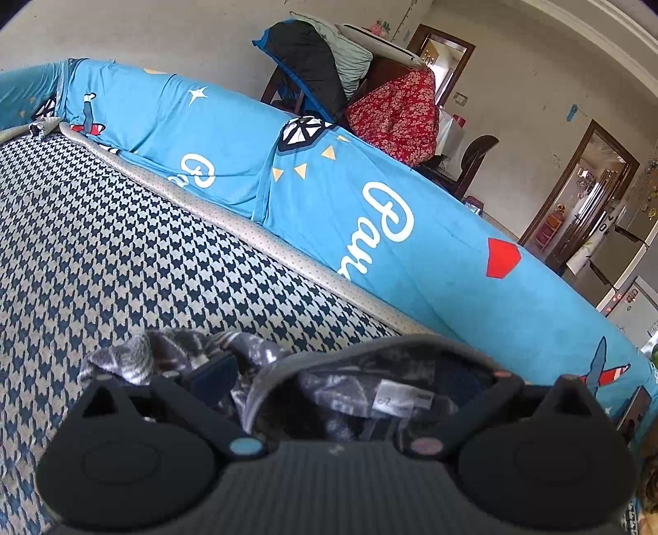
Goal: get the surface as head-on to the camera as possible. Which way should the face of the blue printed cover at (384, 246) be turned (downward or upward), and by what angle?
Turn it 6° up
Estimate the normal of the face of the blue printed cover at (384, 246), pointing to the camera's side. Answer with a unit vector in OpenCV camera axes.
(-0.18, 0.17, -0.97)
